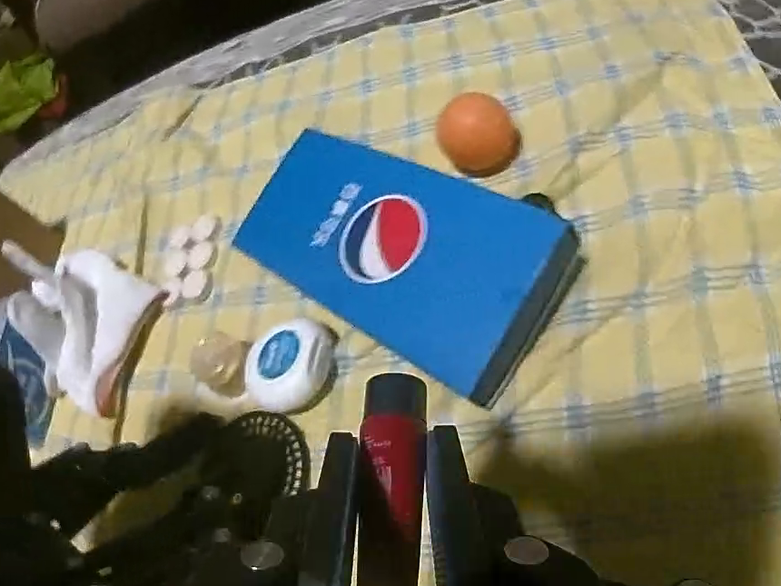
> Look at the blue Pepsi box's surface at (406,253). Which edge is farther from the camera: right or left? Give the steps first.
Normal (right, down, forward): (-0.48, -0.36, -0.80)
Result: left
